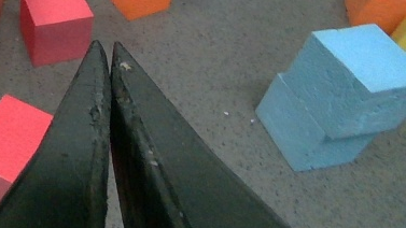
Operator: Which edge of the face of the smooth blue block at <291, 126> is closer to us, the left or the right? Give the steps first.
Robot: Normal (right, down, forward): (-0.87, 0.19, -0.45)
Result: right
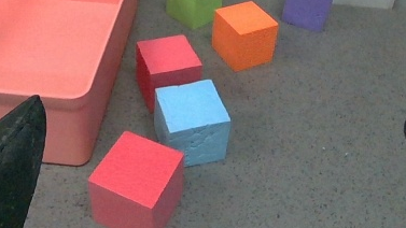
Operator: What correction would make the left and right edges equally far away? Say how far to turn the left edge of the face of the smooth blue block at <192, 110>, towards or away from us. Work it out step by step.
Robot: Normal (right, down, forward): (0.06, -0.70, -0.71)
Result: turn it away from us by 4°
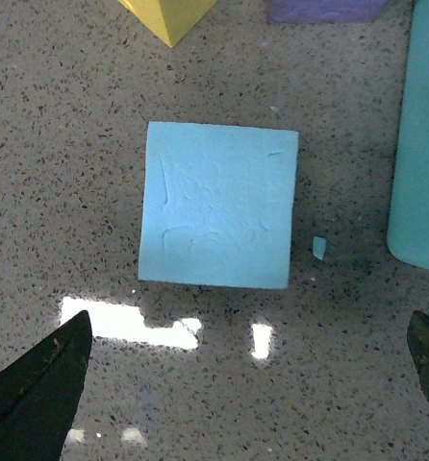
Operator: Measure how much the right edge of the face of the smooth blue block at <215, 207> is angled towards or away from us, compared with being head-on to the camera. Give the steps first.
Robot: Normal (right, down, forward): (-0.02, -0.05, -1.00)
Result: towards by 1°
